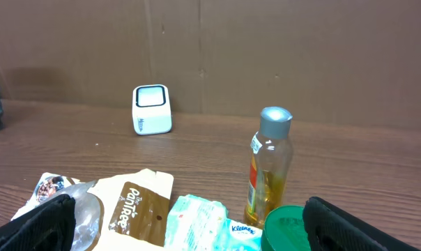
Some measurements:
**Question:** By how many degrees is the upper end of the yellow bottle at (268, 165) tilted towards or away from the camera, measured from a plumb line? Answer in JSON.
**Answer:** {"direction": "away", "degrees": 4}

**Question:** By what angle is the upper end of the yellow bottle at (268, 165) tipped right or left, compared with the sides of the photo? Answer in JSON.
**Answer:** {"direction": "right", "degrees": 11}

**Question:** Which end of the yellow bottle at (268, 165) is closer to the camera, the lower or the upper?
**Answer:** the upper end

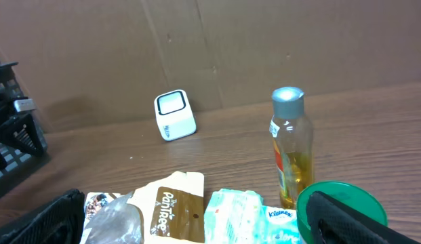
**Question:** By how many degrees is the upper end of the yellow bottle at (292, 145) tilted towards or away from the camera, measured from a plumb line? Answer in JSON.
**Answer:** {"direction": "away", "degrees": 8}

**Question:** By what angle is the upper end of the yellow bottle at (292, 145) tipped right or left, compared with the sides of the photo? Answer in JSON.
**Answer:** {"direction": "left", "degrees": 4}

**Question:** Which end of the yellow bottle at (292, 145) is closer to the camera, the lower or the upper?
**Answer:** the upper end

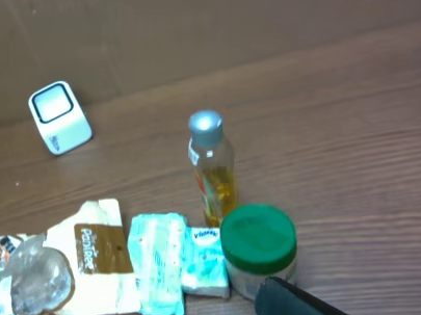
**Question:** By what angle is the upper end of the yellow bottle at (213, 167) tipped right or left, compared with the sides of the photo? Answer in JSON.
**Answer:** {"direction": "left", "degrees": 11}

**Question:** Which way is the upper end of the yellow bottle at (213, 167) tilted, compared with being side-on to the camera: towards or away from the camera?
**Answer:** towards

